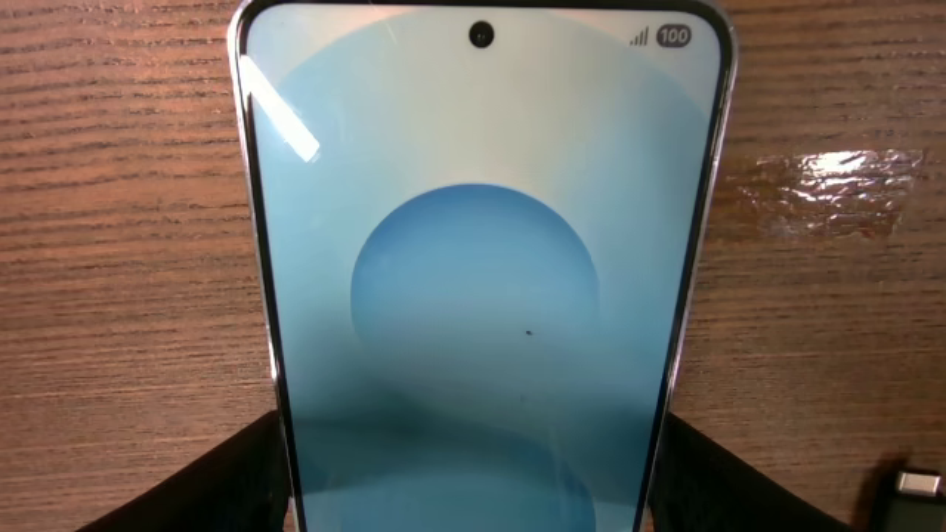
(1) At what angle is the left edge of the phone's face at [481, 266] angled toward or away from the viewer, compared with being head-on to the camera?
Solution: Toward by 1 degree.
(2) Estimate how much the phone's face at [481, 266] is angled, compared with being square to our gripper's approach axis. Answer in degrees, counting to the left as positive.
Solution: -1
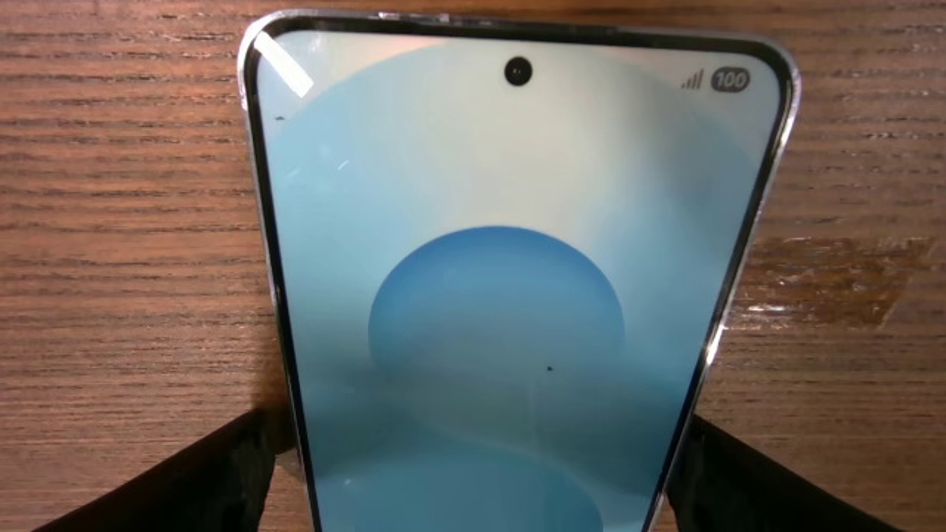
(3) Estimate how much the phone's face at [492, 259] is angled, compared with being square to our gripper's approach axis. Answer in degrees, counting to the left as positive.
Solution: 0
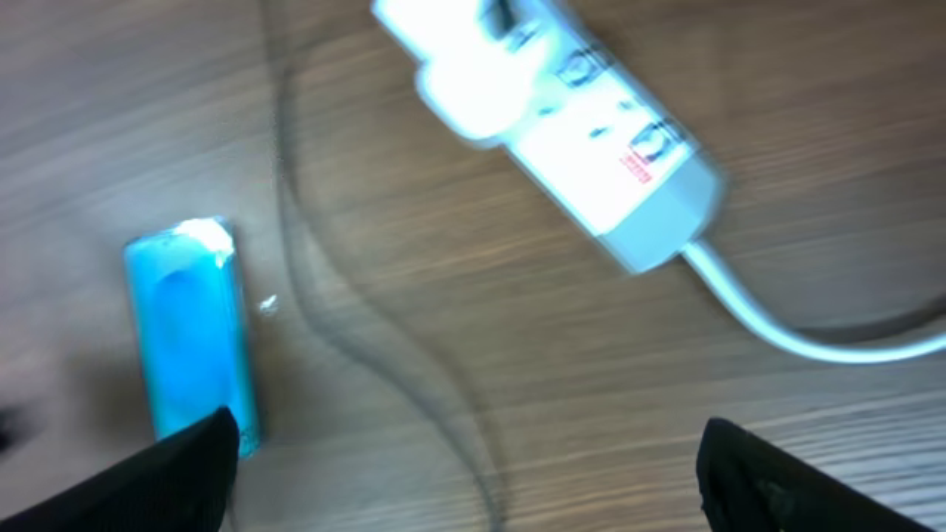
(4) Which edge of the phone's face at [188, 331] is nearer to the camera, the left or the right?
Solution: Right.
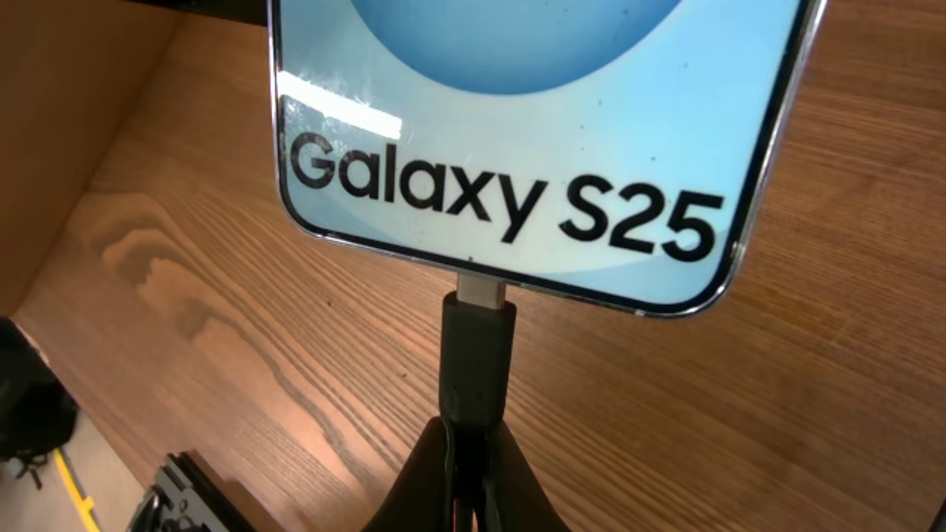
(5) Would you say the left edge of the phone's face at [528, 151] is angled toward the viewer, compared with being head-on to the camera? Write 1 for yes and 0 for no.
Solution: 0
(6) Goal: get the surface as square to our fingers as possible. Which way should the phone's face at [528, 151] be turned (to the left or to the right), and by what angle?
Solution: Turn it right by 15 degrees.
